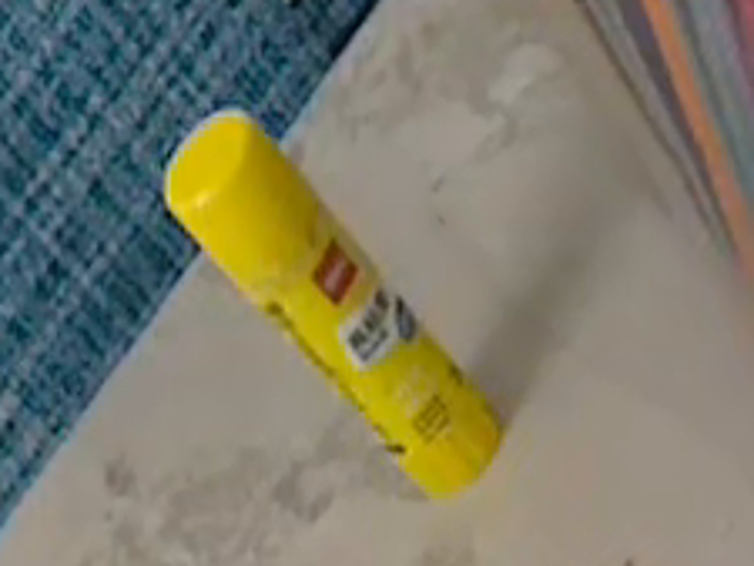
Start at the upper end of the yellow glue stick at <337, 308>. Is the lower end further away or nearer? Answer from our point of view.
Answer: further away
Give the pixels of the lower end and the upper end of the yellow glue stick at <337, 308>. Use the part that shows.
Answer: <482, 470> and <185, 139>
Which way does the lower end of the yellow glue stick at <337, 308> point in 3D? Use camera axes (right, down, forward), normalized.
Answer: x=0.60, y=0.60, z=0.52
